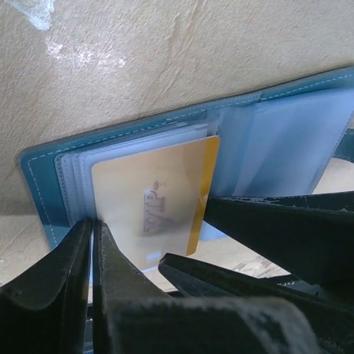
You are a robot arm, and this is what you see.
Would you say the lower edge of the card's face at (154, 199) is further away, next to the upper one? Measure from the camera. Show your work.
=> Normal (right, down, forward): x=0.42, y=0.62, z=-0.66
Result: Yep
